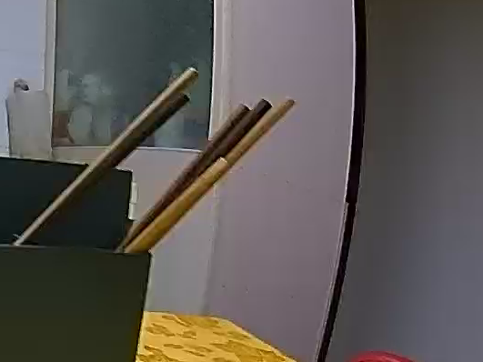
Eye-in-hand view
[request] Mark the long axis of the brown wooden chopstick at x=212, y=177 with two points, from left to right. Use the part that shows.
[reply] x=130, y=257 and x=292, y=99
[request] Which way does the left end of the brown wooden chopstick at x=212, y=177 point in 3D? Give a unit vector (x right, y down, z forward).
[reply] (-0.68, 0.67, -0.31)
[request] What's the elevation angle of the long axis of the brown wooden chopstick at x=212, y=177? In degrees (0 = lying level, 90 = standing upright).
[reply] 52 degrees
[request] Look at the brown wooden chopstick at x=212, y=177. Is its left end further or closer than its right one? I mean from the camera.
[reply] Closer
